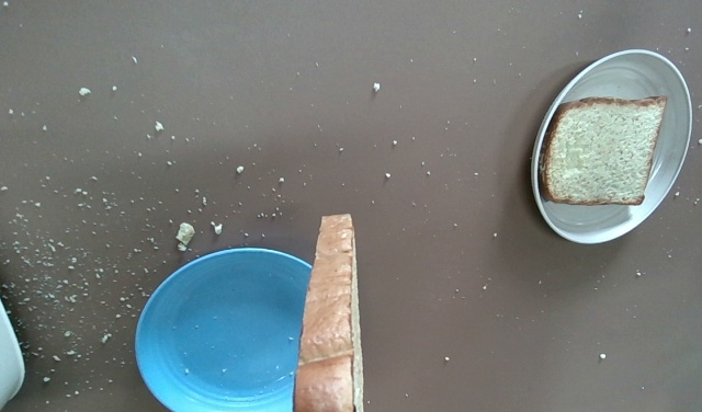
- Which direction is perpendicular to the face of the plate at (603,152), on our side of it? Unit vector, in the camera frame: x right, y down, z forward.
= (0.28, 0.20, -0.94)
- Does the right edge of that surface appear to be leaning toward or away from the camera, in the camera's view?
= away from the camera
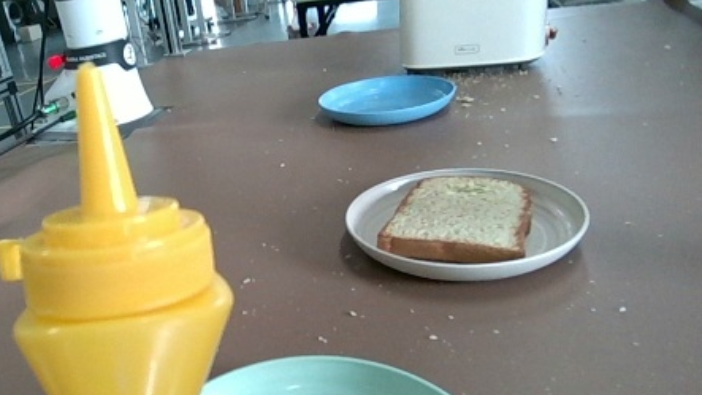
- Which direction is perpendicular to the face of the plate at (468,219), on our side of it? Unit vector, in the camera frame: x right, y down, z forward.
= (-0.05, -0.91, -0.42)
